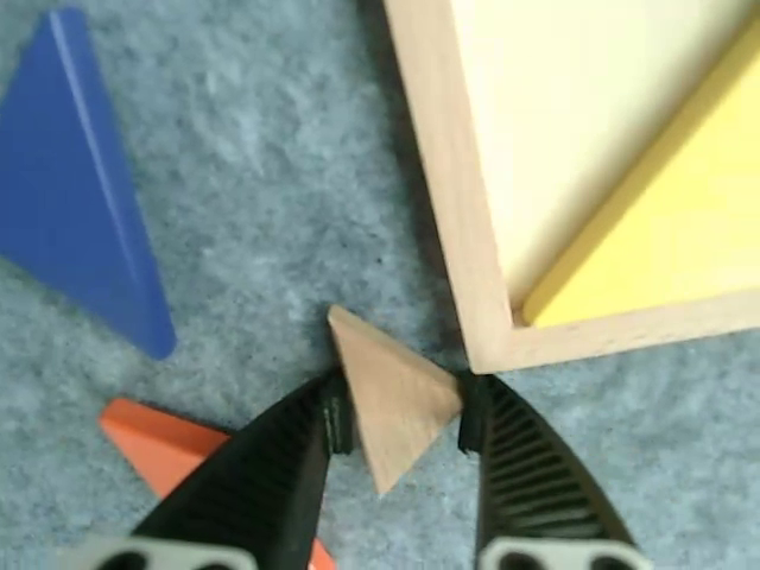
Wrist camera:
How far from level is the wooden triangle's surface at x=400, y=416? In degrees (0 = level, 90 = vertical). 2 degrees
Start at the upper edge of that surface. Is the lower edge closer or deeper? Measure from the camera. deeper
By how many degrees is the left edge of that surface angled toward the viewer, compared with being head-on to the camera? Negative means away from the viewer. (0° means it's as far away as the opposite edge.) -1
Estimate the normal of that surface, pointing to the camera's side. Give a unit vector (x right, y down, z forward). [-0.04, 0.43, -0.90]
